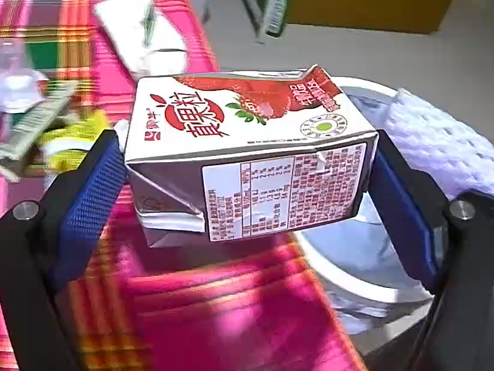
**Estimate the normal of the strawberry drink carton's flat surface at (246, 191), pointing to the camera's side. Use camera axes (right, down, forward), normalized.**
x=0.13, y=0.65, z=-0.75

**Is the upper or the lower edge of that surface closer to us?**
Upper

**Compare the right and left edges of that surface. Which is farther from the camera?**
Right

